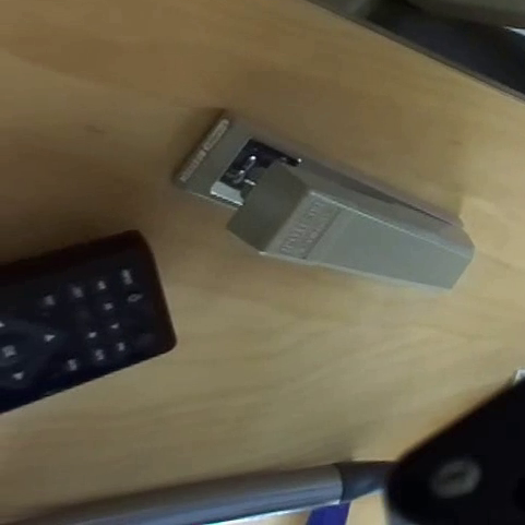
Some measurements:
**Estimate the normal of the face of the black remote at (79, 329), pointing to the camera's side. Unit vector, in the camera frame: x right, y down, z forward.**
[0.37, 0.45, -0.82]

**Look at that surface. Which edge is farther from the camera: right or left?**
right

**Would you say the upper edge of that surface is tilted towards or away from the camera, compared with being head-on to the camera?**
towards

